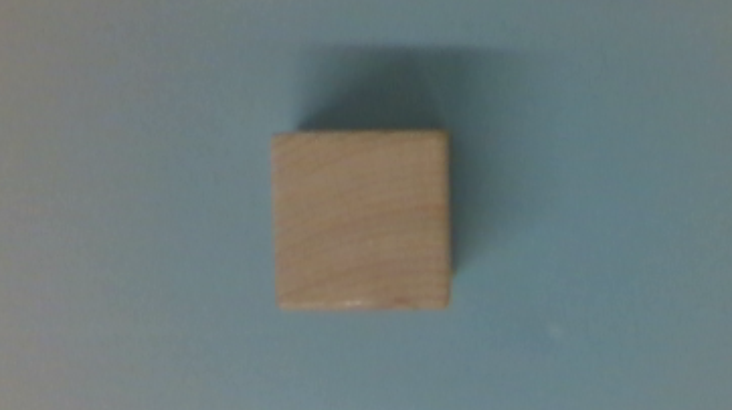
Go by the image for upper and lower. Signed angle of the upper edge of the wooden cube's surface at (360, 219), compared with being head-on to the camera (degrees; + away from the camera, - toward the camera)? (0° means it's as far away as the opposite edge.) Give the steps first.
Normal (right, down, forward): (-0.09, 0.08, -0.99)
Result: -6
